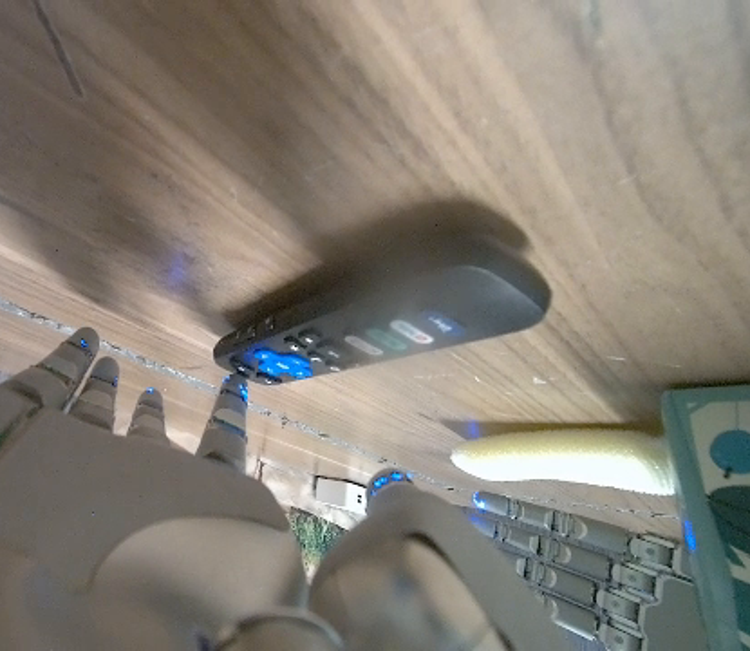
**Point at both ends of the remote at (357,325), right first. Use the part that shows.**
(543,269) and (217,368)

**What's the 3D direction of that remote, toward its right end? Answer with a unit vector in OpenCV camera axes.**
(0.78, -0.23, -0.58)

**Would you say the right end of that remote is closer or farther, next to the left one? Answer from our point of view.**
closer

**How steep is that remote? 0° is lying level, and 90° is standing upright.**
0°

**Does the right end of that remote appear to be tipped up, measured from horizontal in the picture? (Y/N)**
Y

